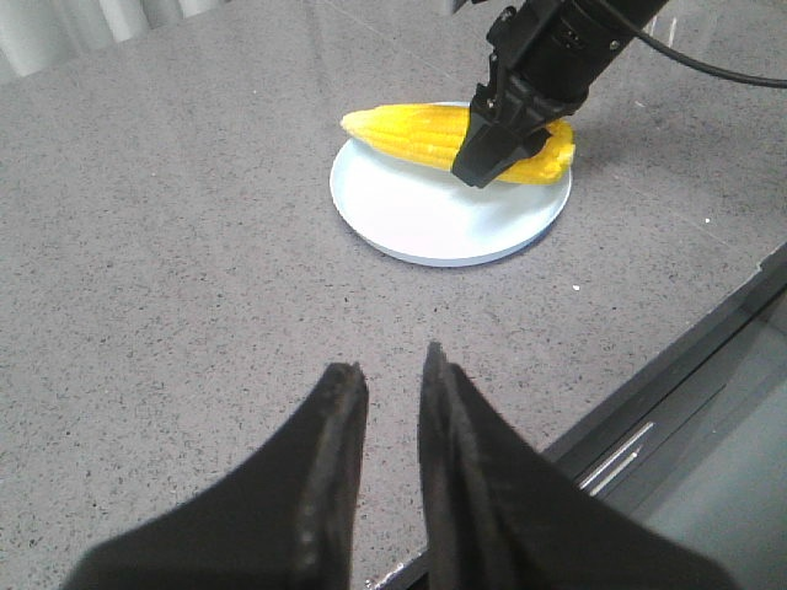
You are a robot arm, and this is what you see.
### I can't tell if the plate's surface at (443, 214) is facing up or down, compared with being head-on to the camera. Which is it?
up

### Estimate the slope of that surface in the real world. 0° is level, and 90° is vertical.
1 degree

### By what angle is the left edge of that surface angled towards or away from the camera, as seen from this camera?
0 degrees

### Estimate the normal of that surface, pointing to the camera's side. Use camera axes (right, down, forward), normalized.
[-0.06, -0.64, -0.77]

